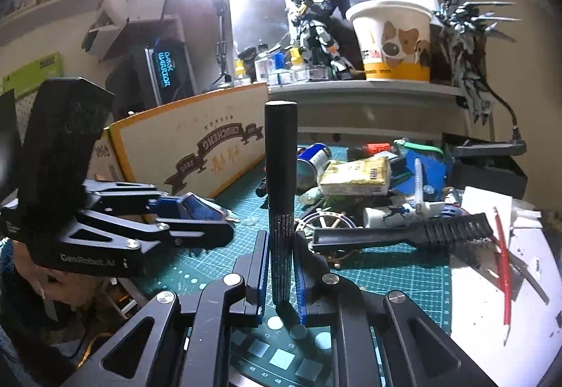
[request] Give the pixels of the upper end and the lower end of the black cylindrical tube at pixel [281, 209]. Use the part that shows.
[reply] [281, 100] and [281, 317]
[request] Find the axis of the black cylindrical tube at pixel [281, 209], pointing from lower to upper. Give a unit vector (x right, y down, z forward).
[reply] [0.00, -0.89, -0.46]
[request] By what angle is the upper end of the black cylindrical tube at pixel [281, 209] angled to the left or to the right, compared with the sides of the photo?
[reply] 0°
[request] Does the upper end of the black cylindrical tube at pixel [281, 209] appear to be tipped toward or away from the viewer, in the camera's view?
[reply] toward
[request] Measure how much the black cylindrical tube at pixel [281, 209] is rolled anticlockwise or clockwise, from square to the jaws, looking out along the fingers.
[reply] 0°
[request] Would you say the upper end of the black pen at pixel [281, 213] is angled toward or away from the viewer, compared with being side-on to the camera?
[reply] toward
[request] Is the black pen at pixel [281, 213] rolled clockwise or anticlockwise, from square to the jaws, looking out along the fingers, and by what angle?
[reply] anticlockwise by 1°
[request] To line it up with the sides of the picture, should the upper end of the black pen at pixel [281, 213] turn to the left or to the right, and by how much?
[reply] 0°
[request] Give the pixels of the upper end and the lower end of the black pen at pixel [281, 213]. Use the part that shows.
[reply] [281, 100] and [281, 324]
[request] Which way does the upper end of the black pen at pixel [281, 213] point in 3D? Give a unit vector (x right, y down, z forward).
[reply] [0.00, -0.89, -0.46]
